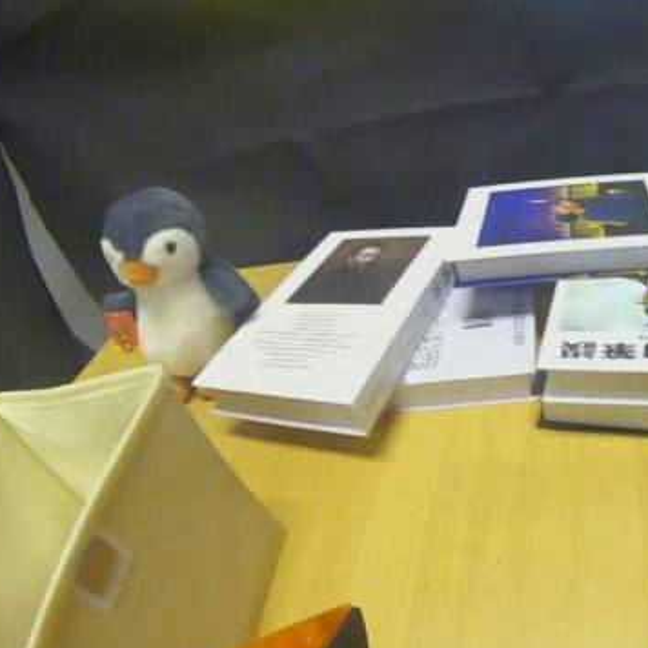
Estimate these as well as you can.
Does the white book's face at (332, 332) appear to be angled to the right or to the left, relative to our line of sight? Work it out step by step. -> Normal (right, down, forward): (-0.34, -0.79, -0.52)
Result: left
